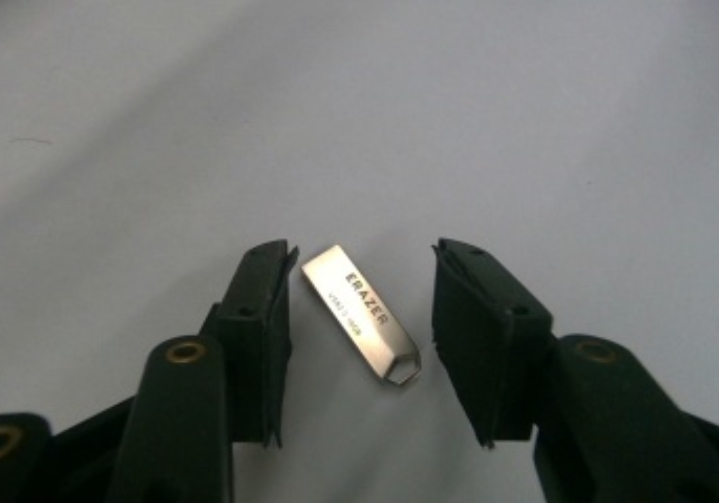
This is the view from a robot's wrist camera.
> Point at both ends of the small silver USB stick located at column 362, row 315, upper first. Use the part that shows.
column 317, row 254 and column 410, row 380
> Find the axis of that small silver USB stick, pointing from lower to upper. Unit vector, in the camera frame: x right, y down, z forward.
x=-0.59, y=-0.76, z=0.28
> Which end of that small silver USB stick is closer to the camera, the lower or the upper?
Lower.
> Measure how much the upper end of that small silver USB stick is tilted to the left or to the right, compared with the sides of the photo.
36° left.
